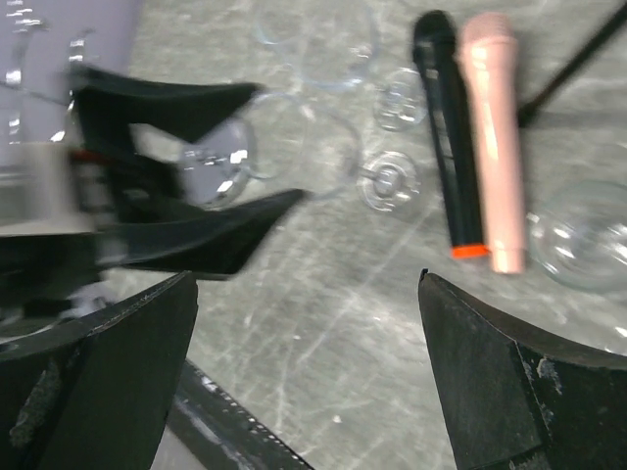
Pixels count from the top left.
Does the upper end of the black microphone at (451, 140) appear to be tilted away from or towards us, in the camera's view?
away
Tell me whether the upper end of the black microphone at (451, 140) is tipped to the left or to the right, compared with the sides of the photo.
left
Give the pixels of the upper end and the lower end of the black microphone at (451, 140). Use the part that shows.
(427, 12) and (473, 257)
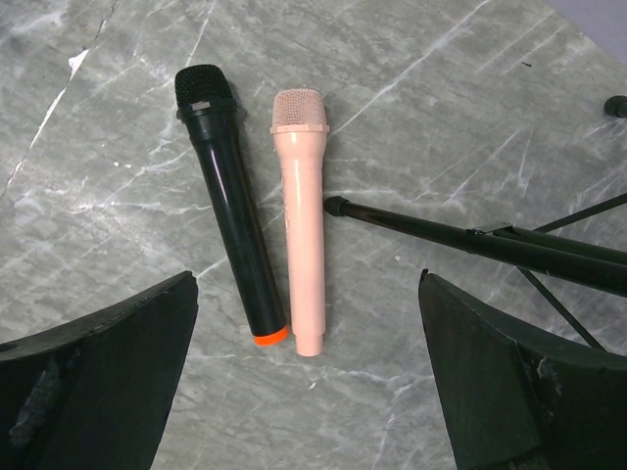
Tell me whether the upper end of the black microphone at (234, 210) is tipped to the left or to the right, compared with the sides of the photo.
left
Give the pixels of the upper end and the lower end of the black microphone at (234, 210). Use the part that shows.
(194, 65) and (273, 343)
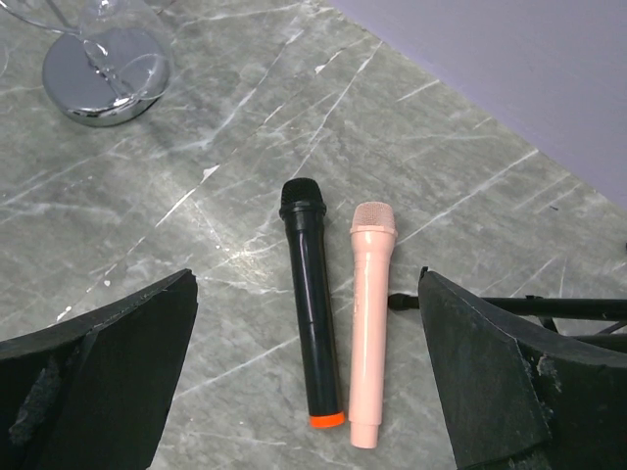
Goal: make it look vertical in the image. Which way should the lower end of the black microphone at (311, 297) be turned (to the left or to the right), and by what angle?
turn it left by 7°
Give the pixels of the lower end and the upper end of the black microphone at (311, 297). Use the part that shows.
(327, 427) and (297, 178)
